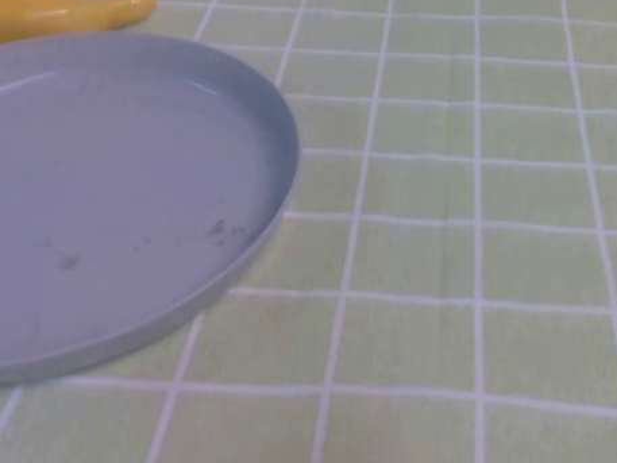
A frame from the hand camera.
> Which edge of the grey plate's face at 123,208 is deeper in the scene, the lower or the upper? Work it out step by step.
Normal (right, down, forward): (-0.04, -0.70, -0.72)
Result: upper
